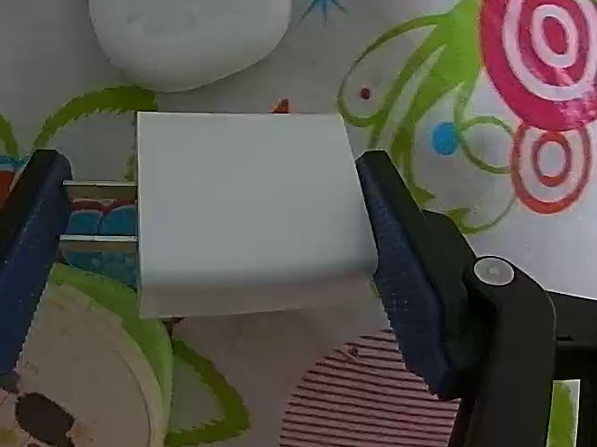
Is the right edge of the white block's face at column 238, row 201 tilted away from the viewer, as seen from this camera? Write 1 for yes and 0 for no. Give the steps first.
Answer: Normal (right, down, forward): (0.26, -0.32, -0.91)
Result: 1
